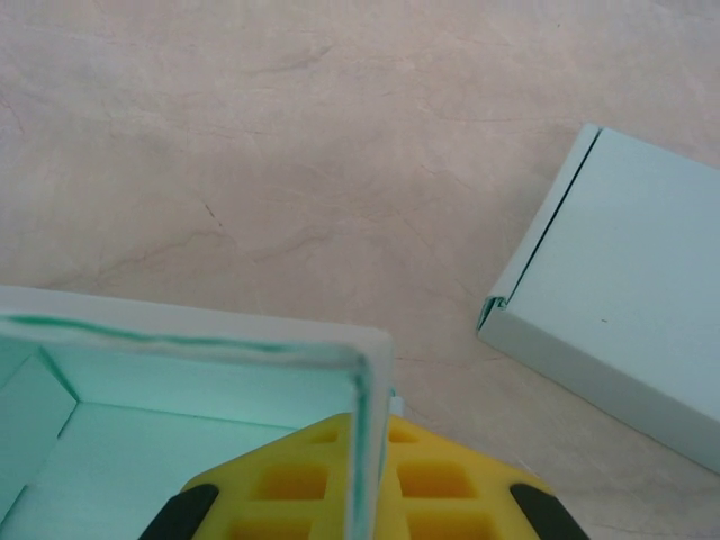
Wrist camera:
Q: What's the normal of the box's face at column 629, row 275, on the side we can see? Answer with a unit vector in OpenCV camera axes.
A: (-0.08, -0.41, -0.91)
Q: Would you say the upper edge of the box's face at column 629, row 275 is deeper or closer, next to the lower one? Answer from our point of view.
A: Deeper
